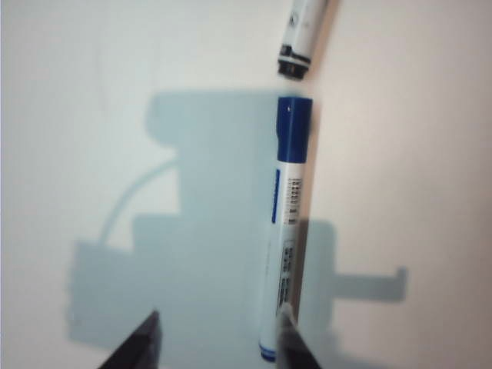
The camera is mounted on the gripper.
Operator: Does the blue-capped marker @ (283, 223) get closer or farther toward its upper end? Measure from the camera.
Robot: Closer.
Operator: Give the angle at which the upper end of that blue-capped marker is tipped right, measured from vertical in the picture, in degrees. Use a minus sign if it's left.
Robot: 7
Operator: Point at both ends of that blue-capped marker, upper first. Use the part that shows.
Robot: (298, 97) and (268, 360)
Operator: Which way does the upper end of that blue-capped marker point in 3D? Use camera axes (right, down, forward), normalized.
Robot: x=0.08, y=-0.96, z=-0.25
